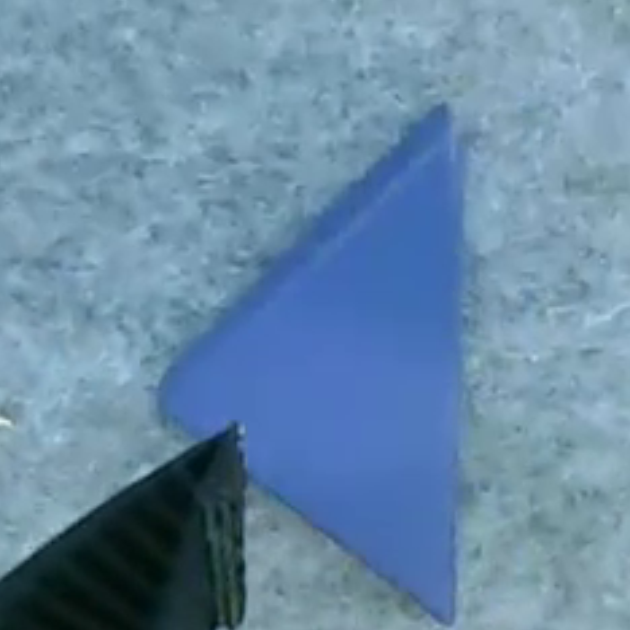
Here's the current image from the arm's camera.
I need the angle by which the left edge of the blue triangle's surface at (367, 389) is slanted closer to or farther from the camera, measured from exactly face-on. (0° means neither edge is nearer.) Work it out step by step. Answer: Normal (right, down, forward): [0.00, 0.46, -0.89]
Result: 2 degrees closer to the camera
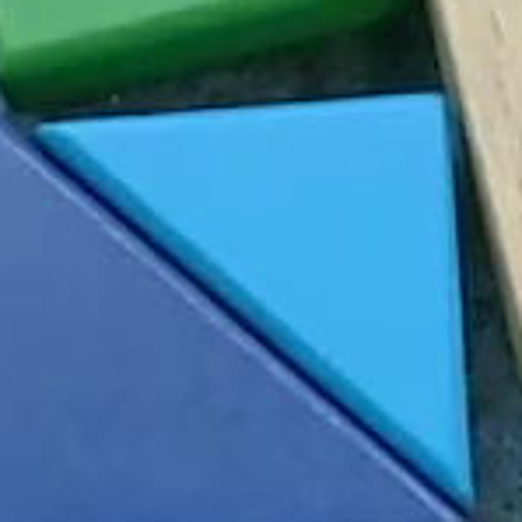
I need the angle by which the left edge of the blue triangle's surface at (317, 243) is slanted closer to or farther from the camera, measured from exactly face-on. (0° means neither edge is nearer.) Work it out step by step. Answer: Normal (right, down, forward): [-0.10, -0.34, -0.94]
Result: 4 degrees farther from the camera
